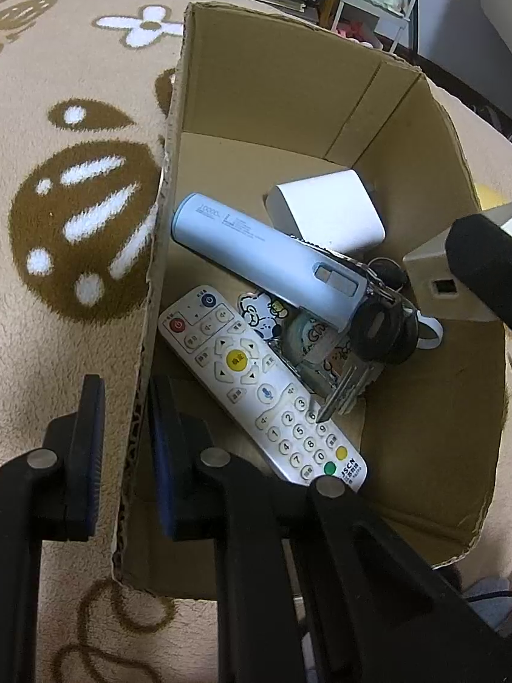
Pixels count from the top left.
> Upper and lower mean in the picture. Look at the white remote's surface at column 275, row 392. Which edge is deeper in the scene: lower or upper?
Upper.
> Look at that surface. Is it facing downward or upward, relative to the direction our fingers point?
Up.
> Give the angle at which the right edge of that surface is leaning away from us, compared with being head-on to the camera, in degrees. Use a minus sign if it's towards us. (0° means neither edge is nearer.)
24
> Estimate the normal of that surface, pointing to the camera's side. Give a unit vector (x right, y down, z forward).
(0.36, -0.30, -0.88)
